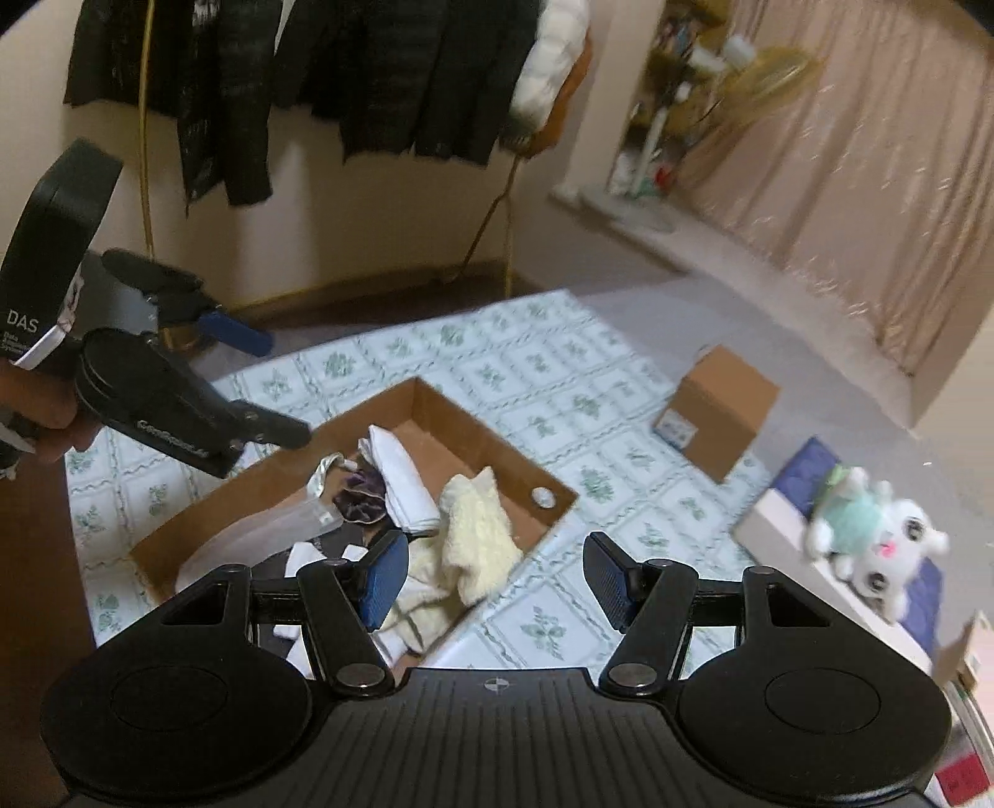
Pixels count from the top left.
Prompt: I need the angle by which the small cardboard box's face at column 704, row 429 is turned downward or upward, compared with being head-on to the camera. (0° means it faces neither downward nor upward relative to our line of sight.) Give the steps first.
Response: Normal (right, down, forward): (-0.67, 0.30, -0.68)
Result: 21° down.

